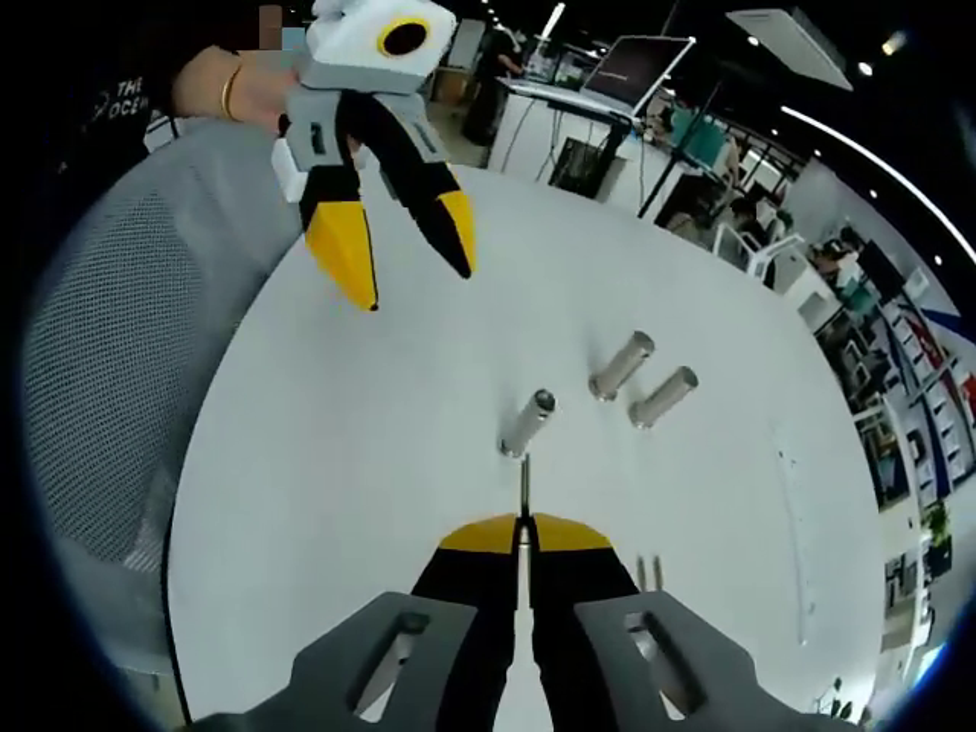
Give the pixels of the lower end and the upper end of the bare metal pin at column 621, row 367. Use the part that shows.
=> column 594, row 396 and column 648, row 336
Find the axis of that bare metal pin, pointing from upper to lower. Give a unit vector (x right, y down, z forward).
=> x=-0.23, y=0.58, z=0.78
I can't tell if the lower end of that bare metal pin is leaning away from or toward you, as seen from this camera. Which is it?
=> Away
